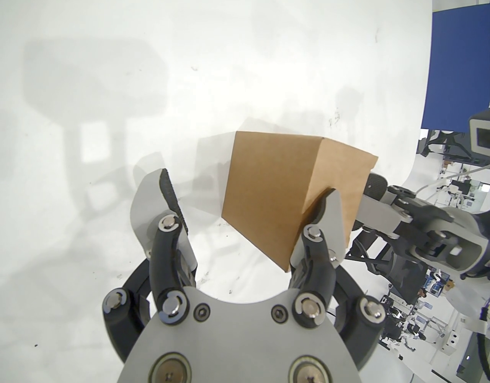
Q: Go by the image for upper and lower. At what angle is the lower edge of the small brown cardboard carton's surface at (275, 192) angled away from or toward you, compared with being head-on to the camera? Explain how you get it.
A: Normal (right, down, forward): x=-0.75, y=0.03, z=-0.67
Result: 2 degrees away from me
